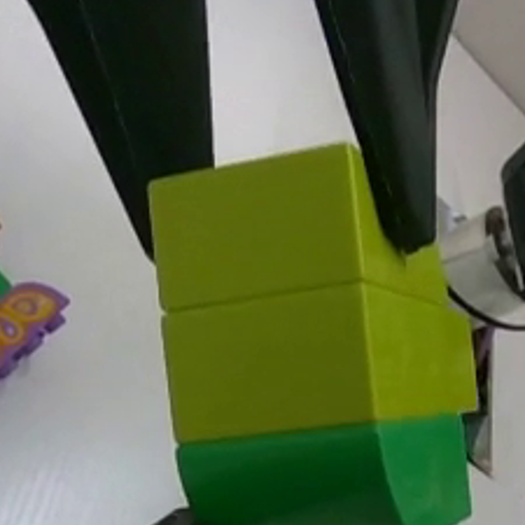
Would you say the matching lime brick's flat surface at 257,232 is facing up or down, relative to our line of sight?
Up
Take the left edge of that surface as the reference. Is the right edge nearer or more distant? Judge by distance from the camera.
Nearer
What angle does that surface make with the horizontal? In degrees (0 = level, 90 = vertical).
68 deg
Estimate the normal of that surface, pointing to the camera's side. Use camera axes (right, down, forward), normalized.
x=-0.41, y=-0.19, z=-0.89
